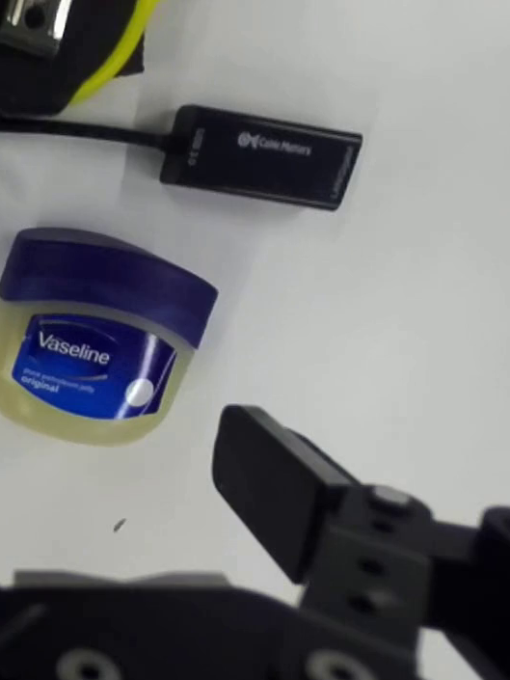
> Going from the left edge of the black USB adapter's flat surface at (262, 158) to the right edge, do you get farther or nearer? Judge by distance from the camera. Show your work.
Normal (right, down, forward): x=0.45, y=0.29, z=-0.85
Result: Farther.
